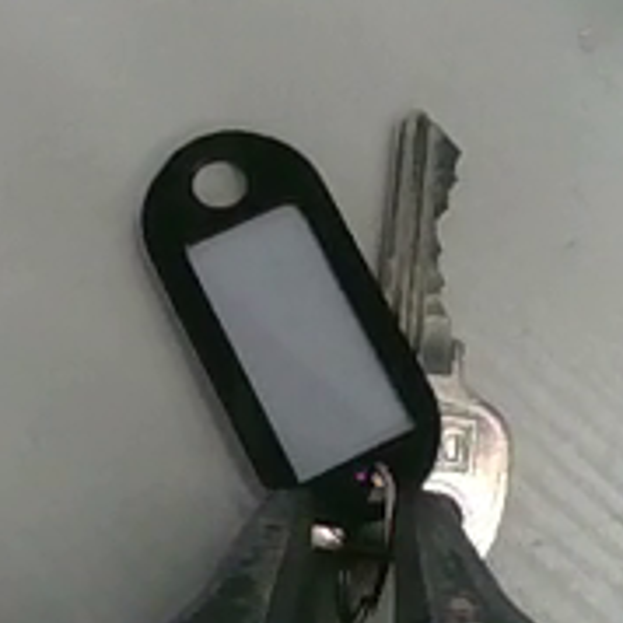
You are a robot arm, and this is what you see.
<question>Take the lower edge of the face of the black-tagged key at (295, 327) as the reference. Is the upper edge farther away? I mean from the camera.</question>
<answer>yes</answer>
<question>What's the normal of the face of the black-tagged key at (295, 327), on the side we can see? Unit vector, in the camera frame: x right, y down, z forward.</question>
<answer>x=0.06, y=-0.31, z=-0.95</answer>
